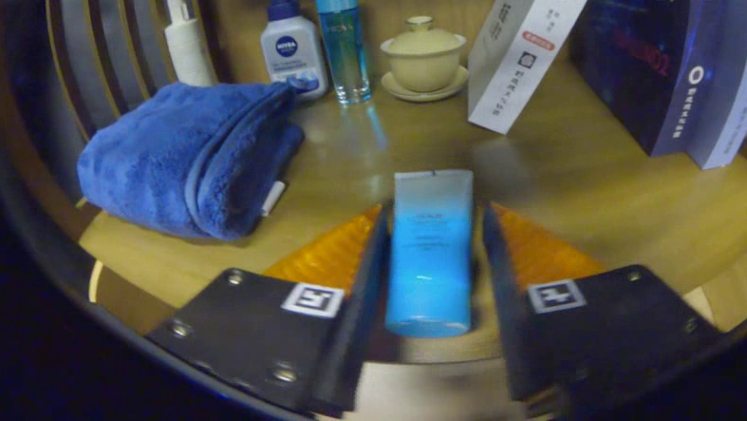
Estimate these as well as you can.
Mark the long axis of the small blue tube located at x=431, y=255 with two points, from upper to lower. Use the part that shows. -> x=433, y=169 and x=428, y=337
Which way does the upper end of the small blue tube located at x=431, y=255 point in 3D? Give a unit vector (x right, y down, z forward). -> (0.16, -0.82, 0.56)
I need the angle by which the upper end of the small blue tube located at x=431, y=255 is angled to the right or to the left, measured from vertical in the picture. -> 2 degrees right
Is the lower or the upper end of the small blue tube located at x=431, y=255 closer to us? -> lower
